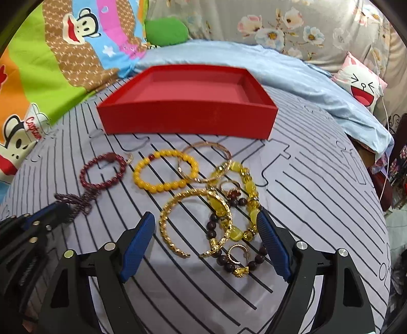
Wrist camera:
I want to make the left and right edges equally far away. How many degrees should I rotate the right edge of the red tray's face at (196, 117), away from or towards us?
turn it 6 degrees away from us
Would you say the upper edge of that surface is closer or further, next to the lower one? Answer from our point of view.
closer
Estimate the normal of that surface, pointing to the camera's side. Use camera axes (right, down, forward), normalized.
(-0.05, 0.77, -0.64)
